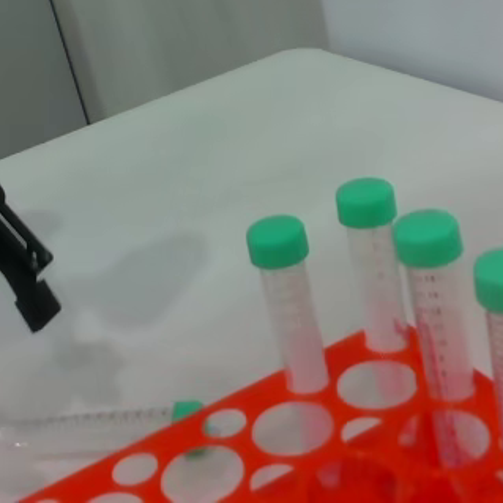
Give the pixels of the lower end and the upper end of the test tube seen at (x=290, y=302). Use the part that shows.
(x=311, y=392) and (x=271, y=216)

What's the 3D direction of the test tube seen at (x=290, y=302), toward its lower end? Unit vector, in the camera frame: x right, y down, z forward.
x=0.19, y=0.82, z=0.53

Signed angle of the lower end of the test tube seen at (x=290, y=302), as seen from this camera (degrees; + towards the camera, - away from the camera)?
-36

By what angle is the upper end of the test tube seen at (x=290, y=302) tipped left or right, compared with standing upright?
left by 1°

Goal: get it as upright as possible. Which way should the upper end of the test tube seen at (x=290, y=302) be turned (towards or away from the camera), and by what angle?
turn it away from the camera by 4°

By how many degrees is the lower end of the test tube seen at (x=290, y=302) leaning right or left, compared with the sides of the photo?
right by 13°

